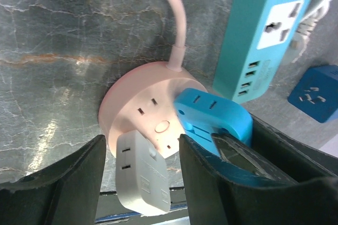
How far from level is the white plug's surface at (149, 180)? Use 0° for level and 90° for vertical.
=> 65 degrees
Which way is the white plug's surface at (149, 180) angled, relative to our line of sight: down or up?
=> Up
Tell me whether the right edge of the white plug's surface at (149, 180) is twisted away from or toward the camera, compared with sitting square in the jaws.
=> Away from the camera
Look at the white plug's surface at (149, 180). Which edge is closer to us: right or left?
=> The left edge
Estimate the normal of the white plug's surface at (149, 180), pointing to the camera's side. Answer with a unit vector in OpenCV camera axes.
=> [0.91, -0.32, -0.28]
